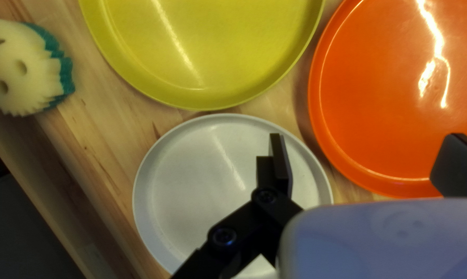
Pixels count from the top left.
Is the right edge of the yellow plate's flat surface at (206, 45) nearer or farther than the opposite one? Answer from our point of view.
nearer
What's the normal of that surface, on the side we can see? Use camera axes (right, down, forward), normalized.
x=-0.14, y=0.27, z=-0.95
